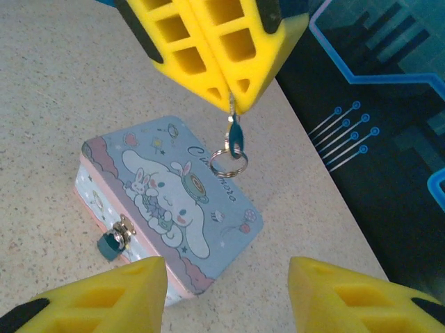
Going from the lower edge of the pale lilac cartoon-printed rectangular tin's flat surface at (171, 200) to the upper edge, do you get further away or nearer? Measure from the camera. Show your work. Normal (right, down, forward): [0.51, -0.54, -0.67]
Result: Further away
